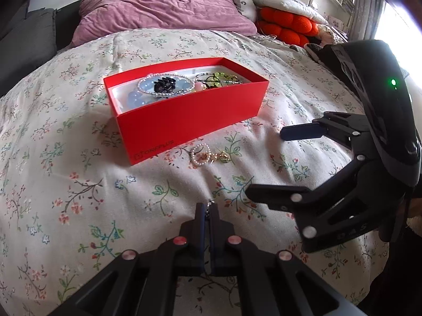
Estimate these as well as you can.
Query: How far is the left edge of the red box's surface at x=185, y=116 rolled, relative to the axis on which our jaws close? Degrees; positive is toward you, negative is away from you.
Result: 35
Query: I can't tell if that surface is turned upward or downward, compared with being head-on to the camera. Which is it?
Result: Downward
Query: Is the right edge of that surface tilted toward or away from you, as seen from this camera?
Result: Away from me
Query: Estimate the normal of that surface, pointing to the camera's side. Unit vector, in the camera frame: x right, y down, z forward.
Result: x=0.59, y=0.67, z=-0.46
